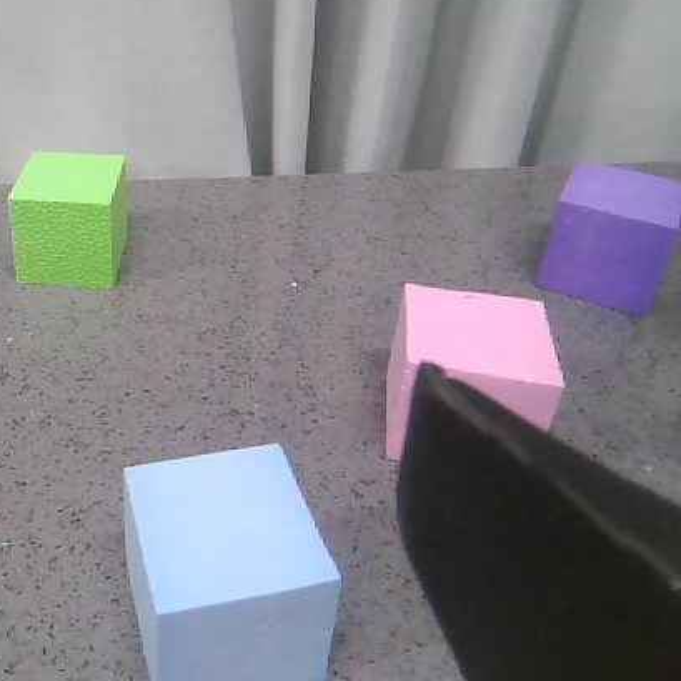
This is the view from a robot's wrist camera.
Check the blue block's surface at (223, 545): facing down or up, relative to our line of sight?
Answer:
Up
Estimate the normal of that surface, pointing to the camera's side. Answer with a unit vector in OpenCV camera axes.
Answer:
x=0.13, y=-0.77, z=-0.62
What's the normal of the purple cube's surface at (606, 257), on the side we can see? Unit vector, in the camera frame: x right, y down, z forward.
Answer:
x=-0.39, y=0.55, z=-0.74
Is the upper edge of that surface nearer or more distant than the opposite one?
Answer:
Nearer
